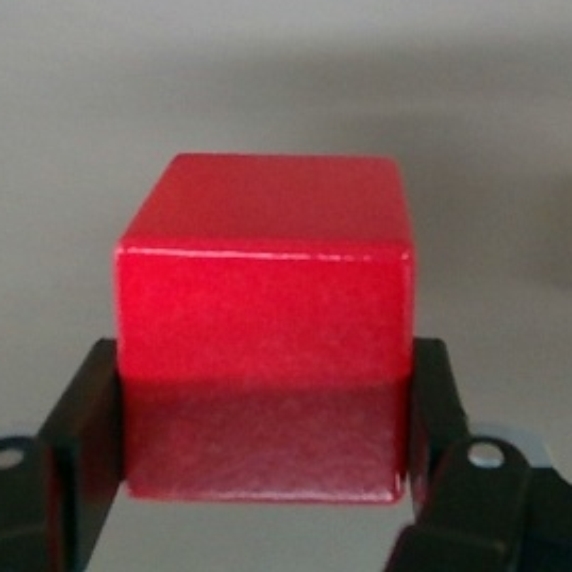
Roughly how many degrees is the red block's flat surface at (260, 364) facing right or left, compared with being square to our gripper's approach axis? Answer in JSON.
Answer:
{"direction": "left", "degrees": 2}
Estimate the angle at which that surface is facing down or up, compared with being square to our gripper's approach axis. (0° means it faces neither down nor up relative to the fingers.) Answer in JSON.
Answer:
{"direction": "down", "degrees": 5}
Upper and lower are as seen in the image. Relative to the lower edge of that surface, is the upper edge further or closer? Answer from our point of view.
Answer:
closer
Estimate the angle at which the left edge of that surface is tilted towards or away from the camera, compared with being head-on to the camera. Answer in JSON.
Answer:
{"direction": "away", "degrees": 7}
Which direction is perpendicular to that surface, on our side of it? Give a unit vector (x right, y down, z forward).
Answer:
(-0.08, 0.41, -0.91)
